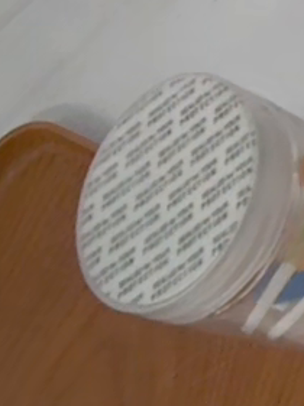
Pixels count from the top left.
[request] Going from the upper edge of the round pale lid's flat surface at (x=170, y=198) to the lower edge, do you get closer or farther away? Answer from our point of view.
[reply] Closer.
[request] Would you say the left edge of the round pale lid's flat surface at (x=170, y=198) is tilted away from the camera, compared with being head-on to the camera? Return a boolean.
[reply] True
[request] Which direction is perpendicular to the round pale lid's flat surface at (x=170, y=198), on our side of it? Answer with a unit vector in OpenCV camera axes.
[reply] [-0.71, -0.27, -0.65]
